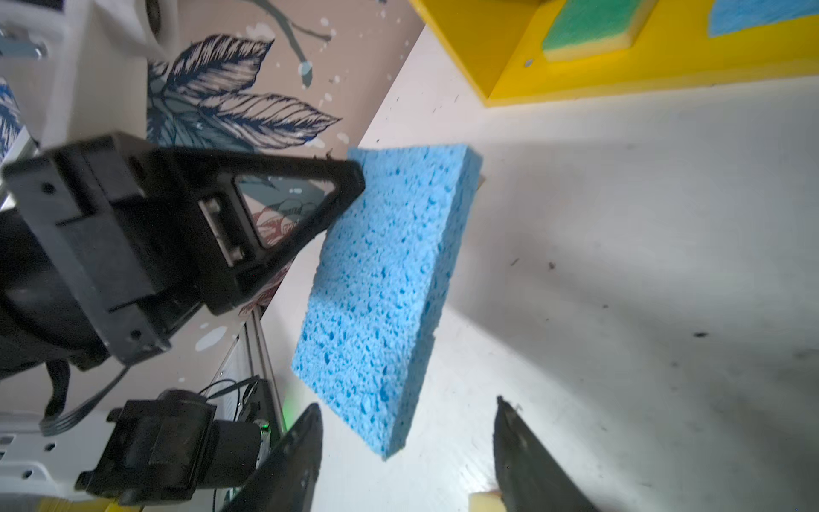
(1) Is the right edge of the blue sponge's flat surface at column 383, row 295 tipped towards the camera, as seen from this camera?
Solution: Yep.
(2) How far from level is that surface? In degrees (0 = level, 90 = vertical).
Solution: 15 degrees.
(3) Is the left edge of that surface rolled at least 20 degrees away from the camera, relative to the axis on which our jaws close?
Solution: Yep.
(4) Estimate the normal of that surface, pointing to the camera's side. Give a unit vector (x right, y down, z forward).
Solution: (-0.63, -0.18, -0.75)
